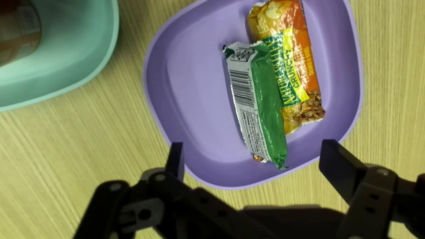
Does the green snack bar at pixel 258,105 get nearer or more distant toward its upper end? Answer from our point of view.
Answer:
Nearer.
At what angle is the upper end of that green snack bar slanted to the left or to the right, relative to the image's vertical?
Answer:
To the left by 13 degrees.
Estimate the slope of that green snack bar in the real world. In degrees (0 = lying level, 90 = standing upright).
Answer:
3 degrees.
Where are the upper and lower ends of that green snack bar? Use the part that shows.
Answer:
244,39 and 273,170
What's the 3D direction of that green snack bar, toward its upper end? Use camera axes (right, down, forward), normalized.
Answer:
x=-0.27, y=-0.88, z=-0.39
